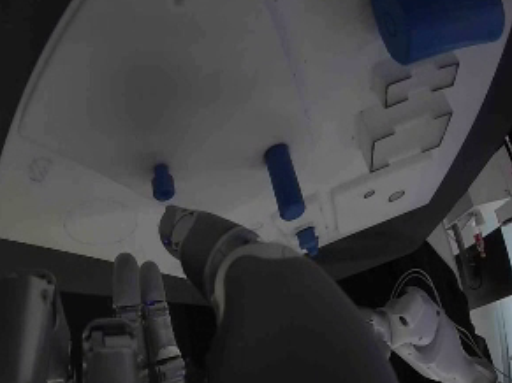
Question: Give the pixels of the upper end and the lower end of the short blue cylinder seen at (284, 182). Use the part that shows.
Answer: (273, 145) and (295, 219)

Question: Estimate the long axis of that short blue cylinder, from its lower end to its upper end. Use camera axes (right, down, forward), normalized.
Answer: [-0.27, -0.85, 0.44]

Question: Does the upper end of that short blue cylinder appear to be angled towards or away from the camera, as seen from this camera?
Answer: away

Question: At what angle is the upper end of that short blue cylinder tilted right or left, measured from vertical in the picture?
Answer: 17 deg left

